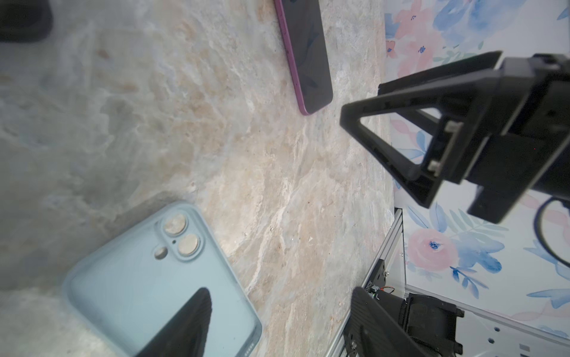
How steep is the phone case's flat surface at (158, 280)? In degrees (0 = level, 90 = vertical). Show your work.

Normal (right, down, forward): (0.74, 0.04, -0.67)
Up: (0.74, 0.04, -0.67)
Result: 0°.

